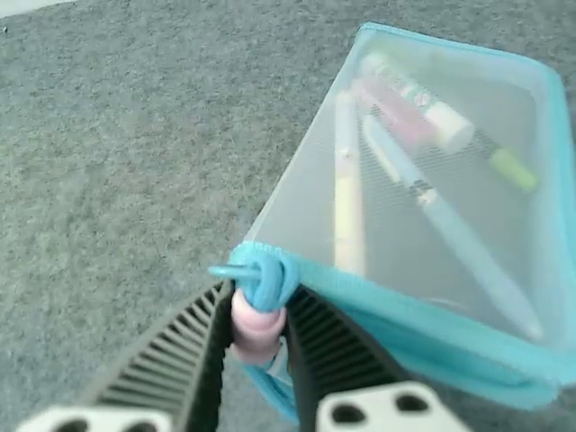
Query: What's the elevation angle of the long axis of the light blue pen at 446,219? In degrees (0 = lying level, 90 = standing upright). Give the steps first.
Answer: Ends: upper 365,116; lower 540,339
Axis, lower to upper (right, down, forward): (-0.40, -0.76, 0.52)
Up: (-0.15, -0.50, -0.85)
Result: 0 degrees
